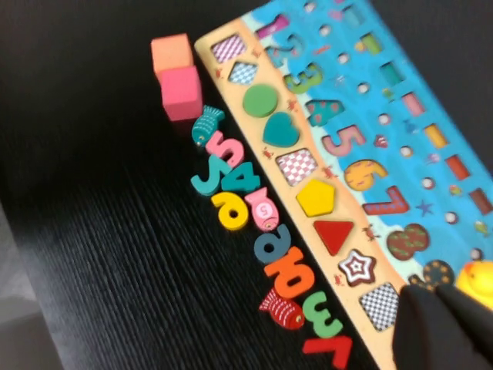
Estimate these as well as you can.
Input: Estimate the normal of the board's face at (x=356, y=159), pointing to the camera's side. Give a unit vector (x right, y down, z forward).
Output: x=-0.01, y=-0.34, z=-0.94
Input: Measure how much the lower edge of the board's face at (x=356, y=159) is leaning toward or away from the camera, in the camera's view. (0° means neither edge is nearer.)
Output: toward the camera by 23°
